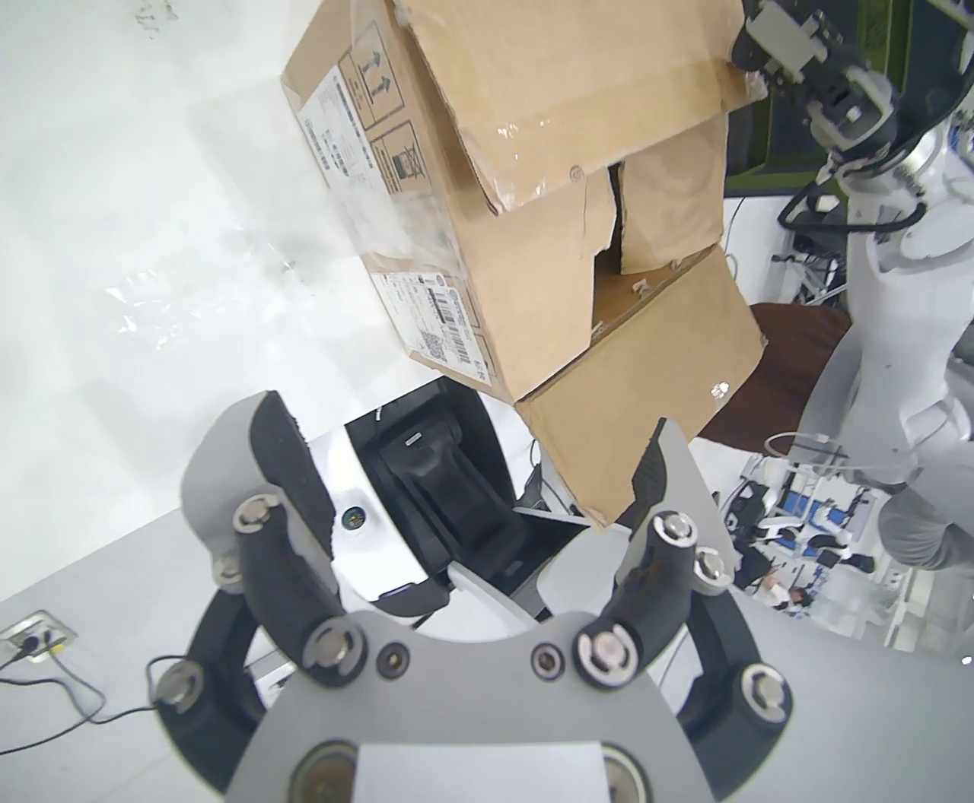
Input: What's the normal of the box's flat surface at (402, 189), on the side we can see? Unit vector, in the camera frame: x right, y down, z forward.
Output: x=-0.73, y=0.56, z=-0.38
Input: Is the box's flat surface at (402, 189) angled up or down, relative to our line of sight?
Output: down
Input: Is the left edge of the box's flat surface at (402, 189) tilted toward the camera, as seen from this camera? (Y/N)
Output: N
